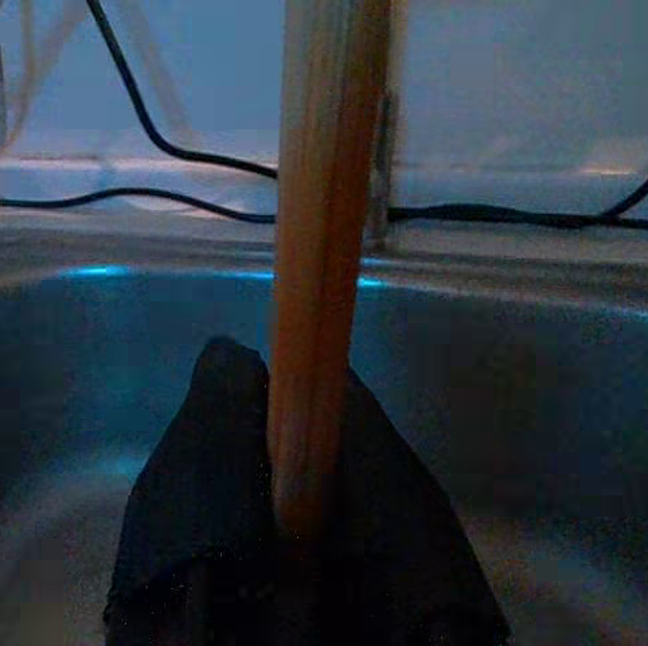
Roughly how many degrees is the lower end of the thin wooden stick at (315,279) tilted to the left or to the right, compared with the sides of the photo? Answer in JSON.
{"direction": "left", "degrees": 4}
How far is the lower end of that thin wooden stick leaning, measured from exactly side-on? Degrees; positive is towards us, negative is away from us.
-7
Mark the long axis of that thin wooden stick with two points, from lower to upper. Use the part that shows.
(295,538) and (335,0)
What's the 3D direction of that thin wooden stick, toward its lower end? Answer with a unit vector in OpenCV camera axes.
(-0.08, 0.98, 0.17)
